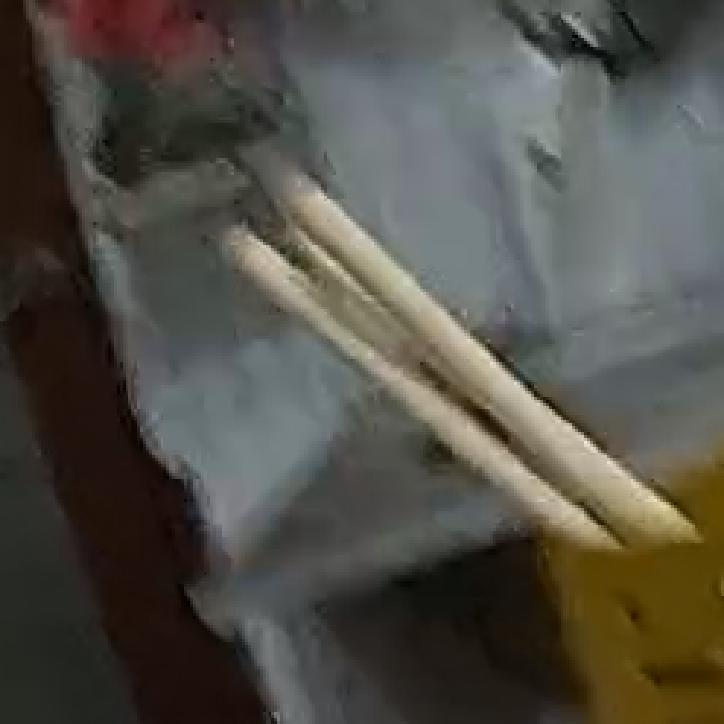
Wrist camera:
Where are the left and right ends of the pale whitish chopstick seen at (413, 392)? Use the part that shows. (229, 231) and (600, 554)
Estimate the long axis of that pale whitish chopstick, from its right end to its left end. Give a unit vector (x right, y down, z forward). [-0.76, -0.65, 0.05]
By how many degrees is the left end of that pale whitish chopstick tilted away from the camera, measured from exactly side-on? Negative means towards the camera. 1
